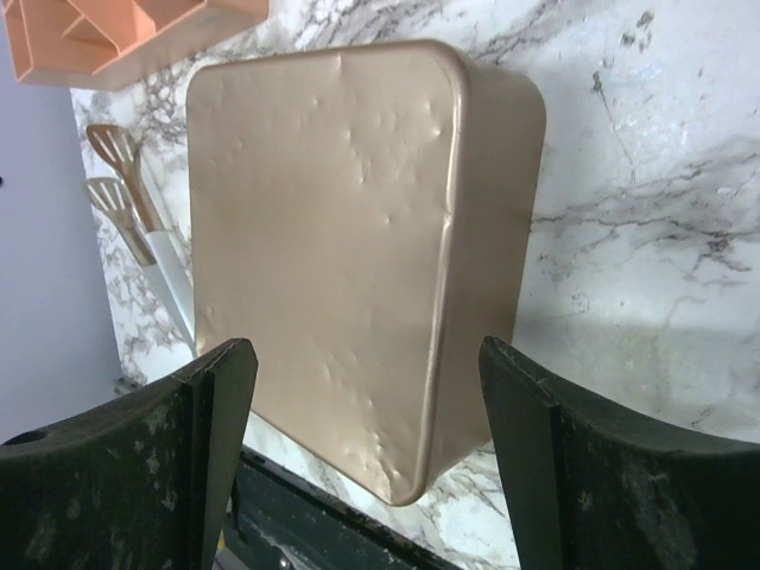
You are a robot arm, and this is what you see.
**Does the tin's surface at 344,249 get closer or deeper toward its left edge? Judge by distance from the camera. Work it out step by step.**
Normal (right, down, forward): (-0.67, 0.16, -0.73)
Result: Deeper

